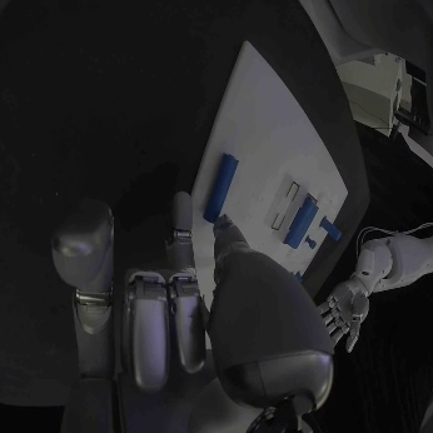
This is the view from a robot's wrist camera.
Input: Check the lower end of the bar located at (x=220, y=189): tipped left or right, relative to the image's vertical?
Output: left
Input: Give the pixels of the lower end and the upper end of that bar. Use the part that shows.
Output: (x=209, y=221) and (x=232, y=156)
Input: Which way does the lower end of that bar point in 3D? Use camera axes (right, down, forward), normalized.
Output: [-0.40, 0.88, 0.25]
